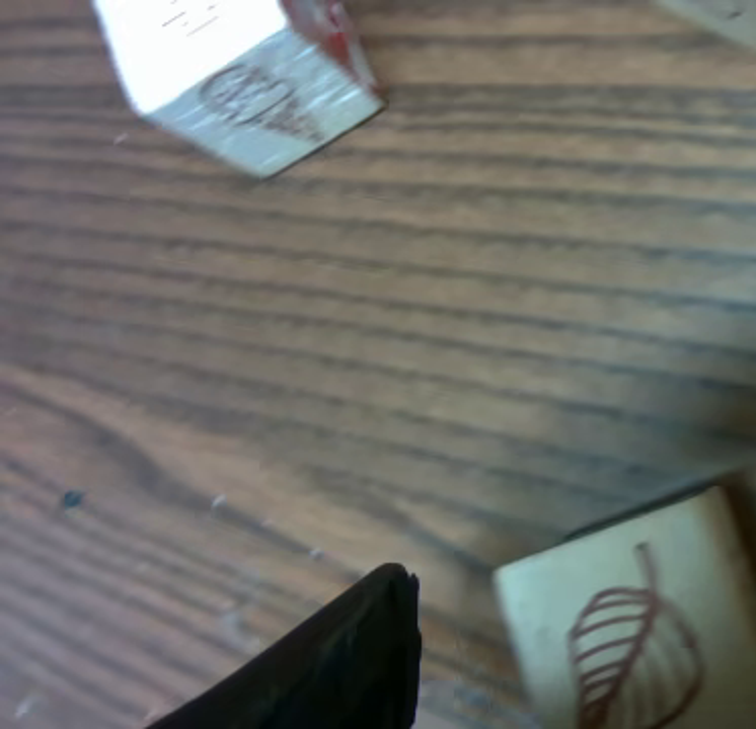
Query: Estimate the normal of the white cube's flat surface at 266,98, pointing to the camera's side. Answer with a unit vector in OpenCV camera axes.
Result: x=0.33, y=0.88, z=-0.34
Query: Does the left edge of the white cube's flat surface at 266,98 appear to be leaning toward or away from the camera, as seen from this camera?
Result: toward
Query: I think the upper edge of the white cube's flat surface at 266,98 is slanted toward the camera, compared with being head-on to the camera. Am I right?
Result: yes
